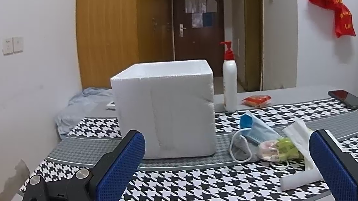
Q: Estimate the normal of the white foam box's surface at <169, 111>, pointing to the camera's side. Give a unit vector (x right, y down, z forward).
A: (-0.04, 0.33, -0.94)
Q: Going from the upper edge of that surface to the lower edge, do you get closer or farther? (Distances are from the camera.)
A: farther
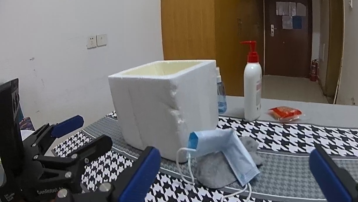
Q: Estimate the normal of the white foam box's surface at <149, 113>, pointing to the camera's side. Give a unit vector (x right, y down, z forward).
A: (-0.54, 0.36, -0.77)
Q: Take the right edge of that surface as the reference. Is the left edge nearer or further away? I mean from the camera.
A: further away
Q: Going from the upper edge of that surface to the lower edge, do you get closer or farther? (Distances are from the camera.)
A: farther
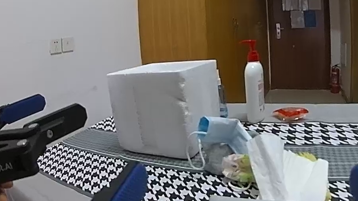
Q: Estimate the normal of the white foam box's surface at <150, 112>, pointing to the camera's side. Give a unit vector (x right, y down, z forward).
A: (-0.46, 0.26, -0.85)
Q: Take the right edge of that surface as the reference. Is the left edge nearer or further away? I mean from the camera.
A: further away
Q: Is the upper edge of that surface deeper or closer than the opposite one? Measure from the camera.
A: closer
